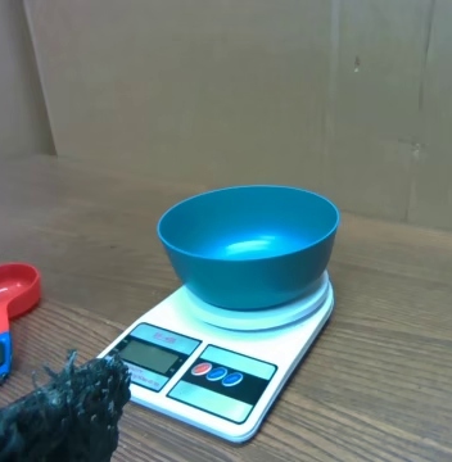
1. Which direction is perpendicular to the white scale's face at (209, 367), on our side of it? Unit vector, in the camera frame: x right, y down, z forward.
[-0.15, -0.86, -0.49]
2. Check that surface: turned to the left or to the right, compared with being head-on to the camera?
Left
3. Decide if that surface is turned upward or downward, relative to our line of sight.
Up
